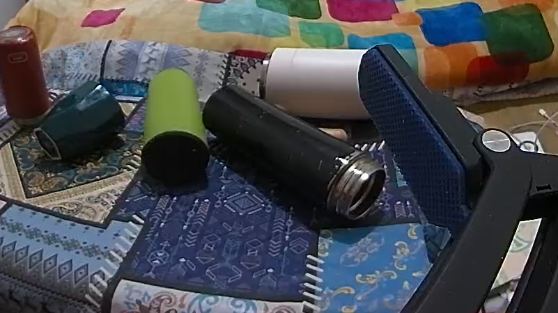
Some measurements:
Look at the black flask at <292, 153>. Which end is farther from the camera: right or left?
The left end
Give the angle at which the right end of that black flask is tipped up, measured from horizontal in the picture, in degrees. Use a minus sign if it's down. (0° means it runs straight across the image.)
-35
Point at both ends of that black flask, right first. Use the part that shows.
<374, 206> and <211, 94>
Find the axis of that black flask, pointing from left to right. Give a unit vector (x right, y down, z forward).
(0.65, 0.51, -0.56)
